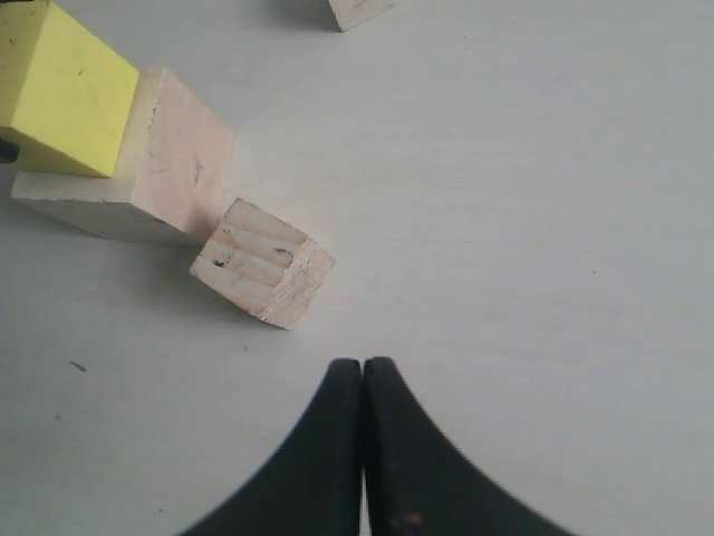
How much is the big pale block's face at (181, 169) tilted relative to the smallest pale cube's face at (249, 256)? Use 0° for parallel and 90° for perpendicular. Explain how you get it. Normal (right, down, forward): (0.96, 0.08, -0.28)
Other normal: (-0.28, -0.24, -0.93)
Result: 89 degrees
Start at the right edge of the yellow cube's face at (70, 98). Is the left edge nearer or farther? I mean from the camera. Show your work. Normal (right, down, forward): (0.95, 0.10, -0.30)
Result: nearer
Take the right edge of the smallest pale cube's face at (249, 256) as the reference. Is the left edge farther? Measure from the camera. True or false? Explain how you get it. Normal (right, down, forward): (-0.28, -0.24, -0.93)
Result: true
